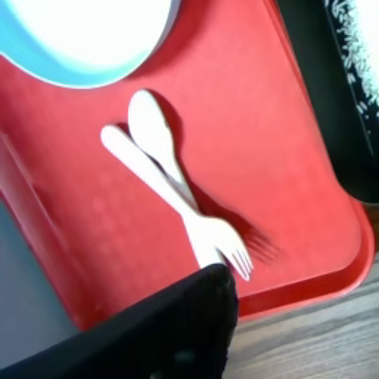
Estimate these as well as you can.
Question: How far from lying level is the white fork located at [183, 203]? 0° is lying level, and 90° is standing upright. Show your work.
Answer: Ends: right [257, 270]; left [101, 129]
Axis, left to right (right, down, forward): x=0.67, y=0.68, z=-0.29
Up: x=-0.61, y=0.36, z=-0.70
Result: 2°

